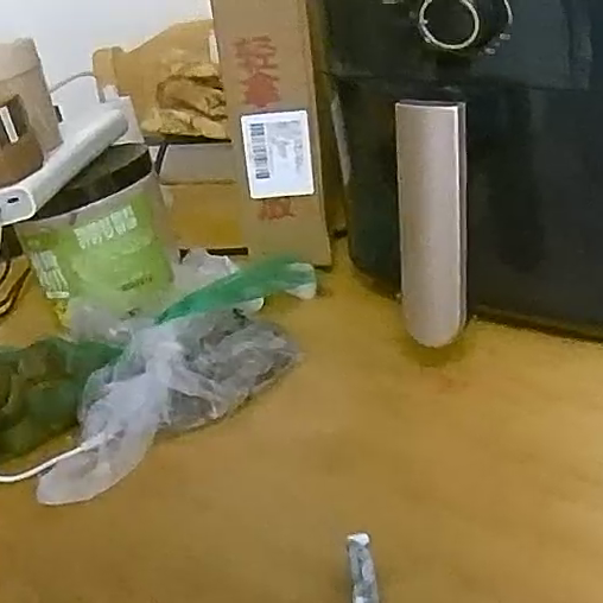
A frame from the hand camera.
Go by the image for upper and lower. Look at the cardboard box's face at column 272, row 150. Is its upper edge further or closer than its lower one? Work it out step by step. Normal (right, down, forward): x=-0.13, y=0.40, z=-0.91
Result: Closer.
